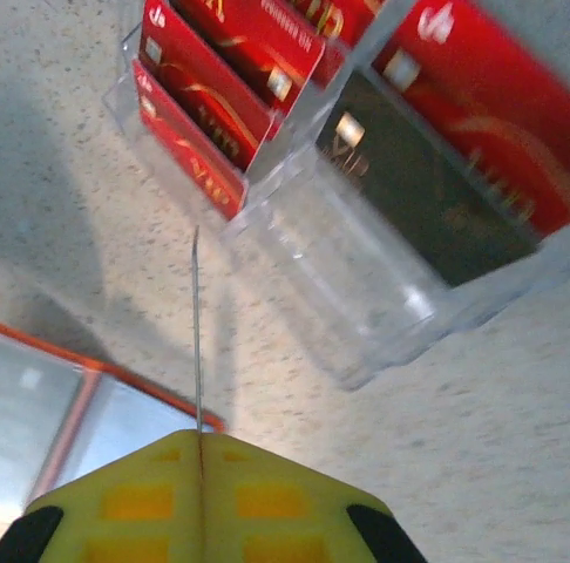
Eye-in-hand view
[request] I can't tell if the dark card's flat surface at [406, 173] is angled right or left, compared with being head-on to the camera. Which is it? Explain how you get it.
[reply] Normal (right, down, forward): [-0.67, 0.64, -0.37]
Result: left
